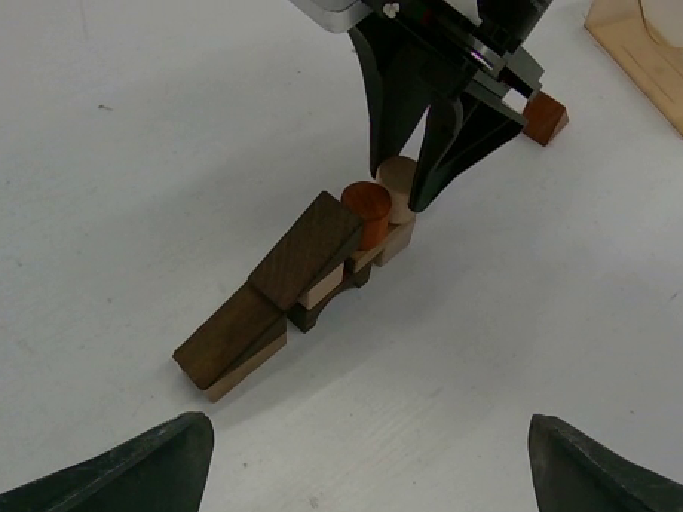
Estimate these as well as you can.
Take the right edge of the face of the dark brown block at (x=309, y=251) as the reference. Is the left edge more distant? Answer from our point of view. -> Yep.
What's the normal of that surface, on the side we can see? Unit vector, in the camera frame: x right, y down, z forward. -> [-0.21, -0.28, -0.94]
